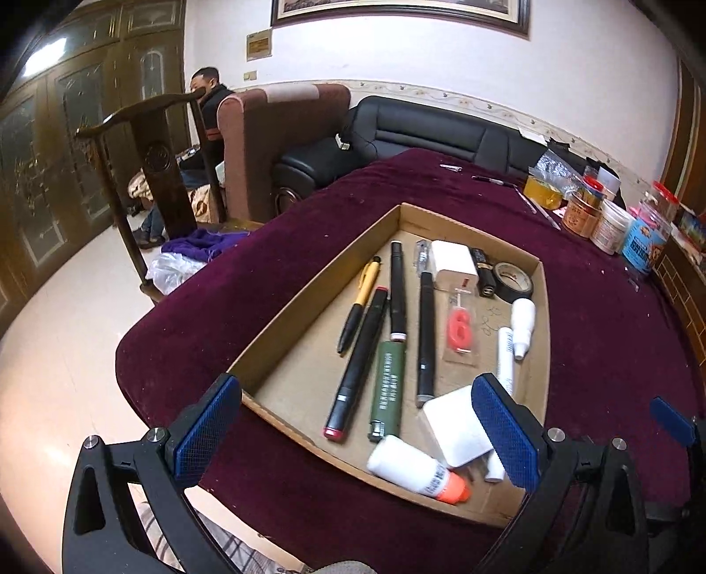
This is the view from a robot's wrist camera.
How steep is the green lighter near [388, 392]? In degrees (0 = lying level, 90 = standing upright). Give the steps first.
Ends: lower [381, 443]; upper [394, 341]
Axis, upper to lower (right, down, forward): [-0.18, 0.69, -0.70]
Up: [0.07, -0.73, -0.68]
Result: 2°

